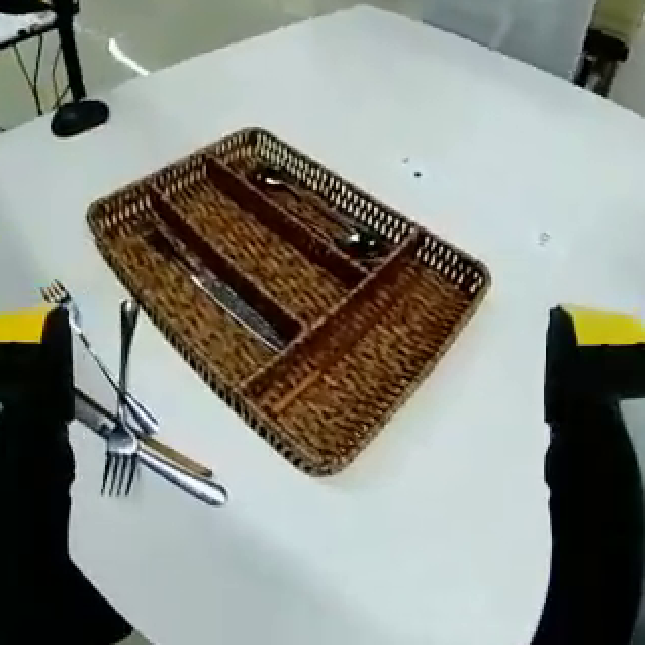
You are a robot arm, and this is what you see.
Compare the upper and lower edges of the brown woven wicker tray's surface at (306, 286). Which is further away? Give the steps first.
Normal (right, down, forward): (0.09, -0.48, -0.87)
Result: Upper.
